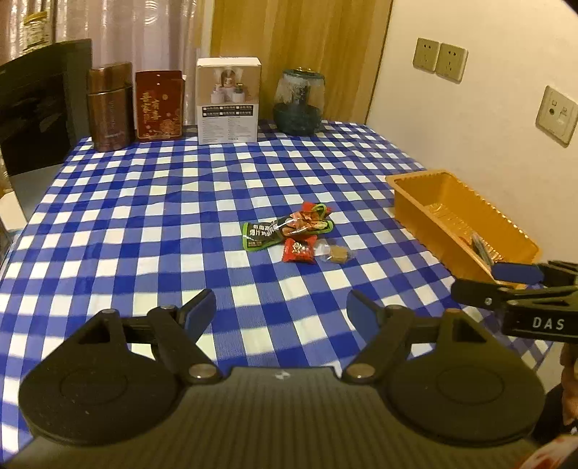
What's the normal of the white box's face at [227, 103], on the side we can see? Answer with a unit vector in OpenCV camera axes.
x=0.23, y=0.66, z=-0.71
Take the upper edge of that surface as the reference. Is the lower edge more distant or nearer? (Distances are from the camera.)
More distant.
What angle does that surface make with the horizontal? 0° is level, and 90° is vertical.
89 deg.
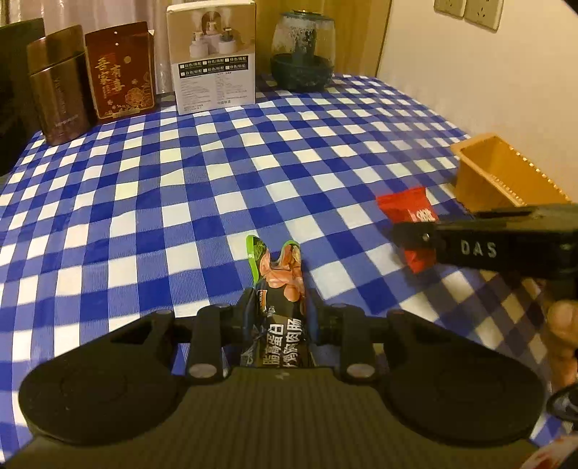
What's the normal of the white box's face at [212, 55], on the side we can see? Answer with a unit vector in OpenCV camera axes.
x=0.32, y=0.73, z=-0.60
